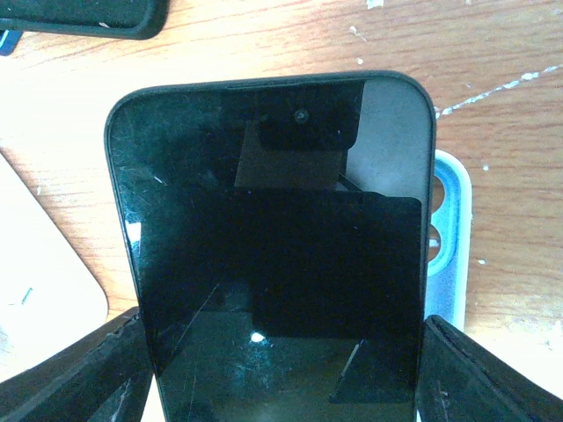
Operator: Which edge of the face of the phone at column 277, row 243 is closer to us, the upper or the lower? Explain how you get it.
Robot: Normal (right, down, forward): x=-0.06, y=0.23, z=-0.97
Result: The upper edge.
